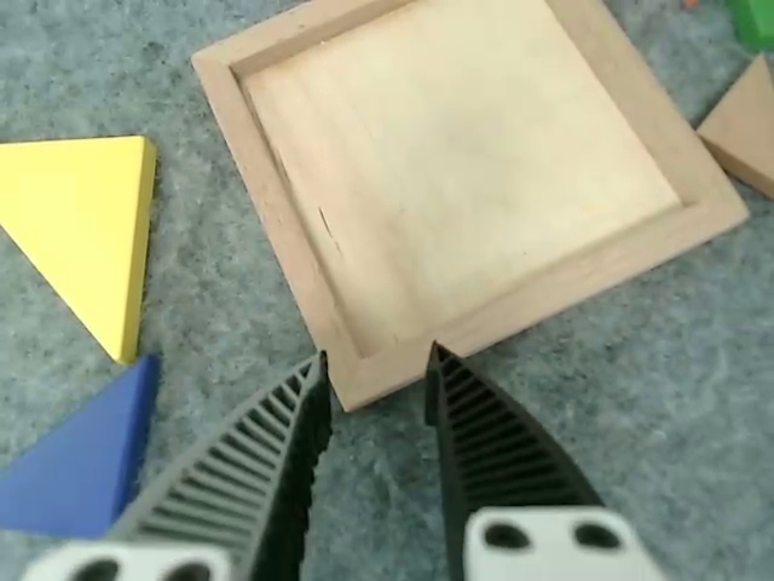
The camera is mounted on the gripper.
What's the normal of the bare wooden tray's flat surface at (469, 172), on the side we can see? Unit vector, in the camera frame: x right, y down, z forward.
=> x=-0.10, y=-0.18, z=-0.98
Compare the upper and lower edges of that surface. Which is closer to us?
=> Lower
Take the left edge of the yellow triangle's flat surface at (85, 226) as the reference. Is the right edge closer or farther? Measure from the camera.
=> Closer
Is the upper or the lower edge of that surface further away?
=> Upper
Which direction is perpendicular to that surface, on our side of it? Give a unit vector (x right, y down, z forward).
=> x=-0.11, y=-0.22, z=-0.97
